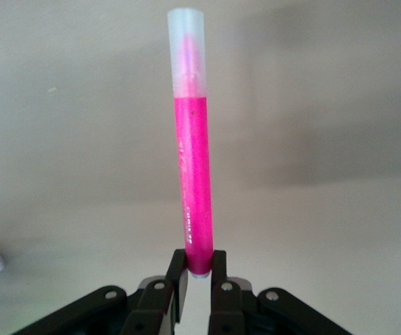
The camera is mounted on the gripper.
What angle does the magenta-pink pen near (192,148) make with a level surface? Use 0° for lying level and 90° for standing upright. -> 15 degrees
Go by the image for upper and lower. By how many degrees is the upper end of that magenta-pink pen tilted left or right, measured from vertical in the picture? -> Left by 4 degrees
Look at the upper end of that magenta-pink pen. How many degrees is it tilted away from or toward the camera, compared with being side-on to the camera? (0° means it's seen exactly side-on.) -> Toward the camera by 15 degrees
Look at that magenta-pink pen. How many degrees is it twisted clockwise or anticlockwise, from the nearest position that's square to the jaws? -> Anticlockwise by 2 degrees
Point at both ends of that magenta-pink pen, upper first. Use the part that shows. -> (182,8) and (202,277)
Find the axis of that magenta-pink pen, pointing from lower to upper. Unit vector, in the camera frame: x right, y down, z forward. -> (-0.06, -0.96, -0.27)
